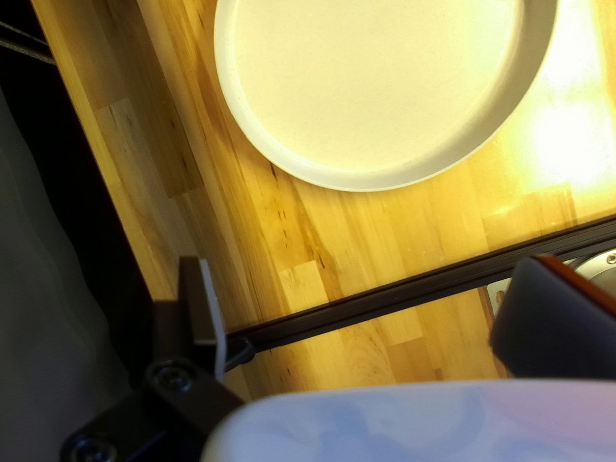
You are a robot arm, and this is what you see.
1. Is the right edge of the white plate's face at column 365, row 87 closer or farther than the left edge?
farther
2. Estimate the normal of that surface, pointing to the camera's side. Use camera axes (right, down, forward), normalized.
[0.16, 0.18, -0.97]
